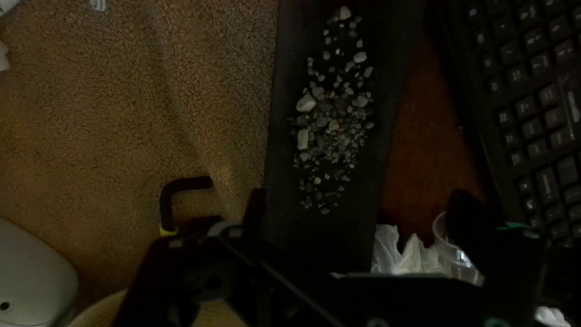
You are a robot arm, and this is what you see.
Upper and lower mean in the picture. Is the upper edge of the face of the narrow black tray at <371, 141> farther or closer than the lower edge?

closer

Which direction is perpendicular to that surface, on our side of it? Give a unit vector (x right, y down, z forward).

x=-0.02, y=0.30, z=-0.95

